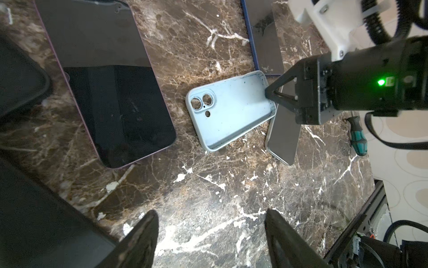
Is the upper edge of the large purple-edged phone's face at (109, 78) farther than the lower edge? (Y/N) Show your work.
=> Normal (right, down, forward): [0.51, -0.11, -0.85]
Result: Y
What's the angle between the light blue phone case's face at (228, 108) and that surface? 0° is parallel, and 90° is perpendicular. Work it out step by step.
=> Normal (right, down, forward): [0.51, -0.12, -0.85]
Other normal: [0.51, -0.11, -0.85]
Result: 1 degree
